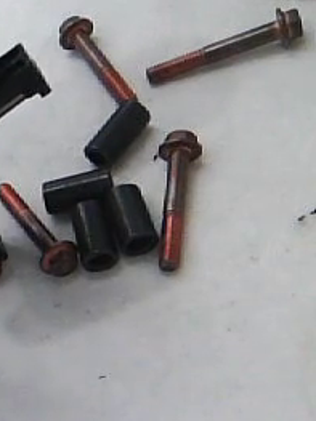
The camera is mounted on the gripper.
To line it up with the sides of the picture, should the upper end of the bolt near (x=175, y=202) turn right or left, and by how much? turn it 5 degrees left
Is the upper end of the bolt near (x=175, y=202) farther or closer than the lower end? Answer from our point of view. farther
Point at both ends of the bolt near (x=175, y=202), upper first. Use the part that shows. (x=181, y=131) and (x=170, y=271)
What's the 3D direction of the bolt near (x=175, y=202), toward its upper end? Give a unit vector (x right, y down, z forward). [0.04, -0.85, 0.52]
